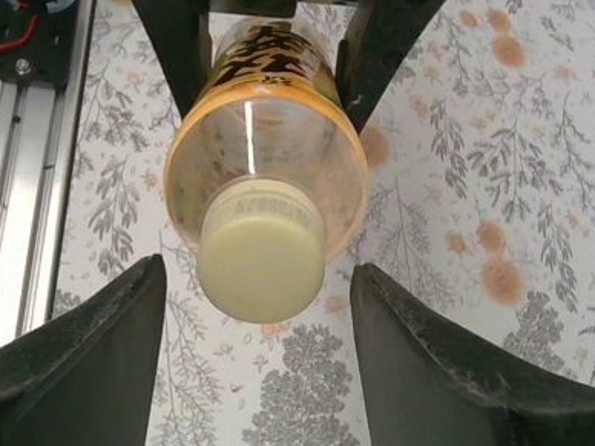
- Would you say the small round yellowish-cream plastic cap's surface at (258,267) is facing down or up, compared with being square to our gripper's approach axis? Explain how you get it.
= Normal (right, down, forward): (0.07, 0.42, -0.91)
Fingers: (-0.03, -0.79, 0.61)
Result: up
